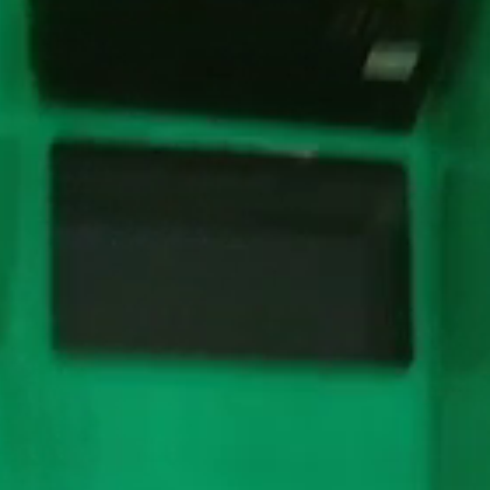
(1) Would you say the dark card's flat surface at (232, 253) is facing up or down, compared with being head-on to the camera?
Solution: up
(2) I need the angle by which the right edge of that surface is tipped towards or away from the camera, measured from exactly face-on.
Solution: 6 deg away
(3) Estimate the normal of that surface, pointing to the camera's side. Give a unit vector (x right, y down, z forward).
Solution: (0.10, -0.39, -0.91)
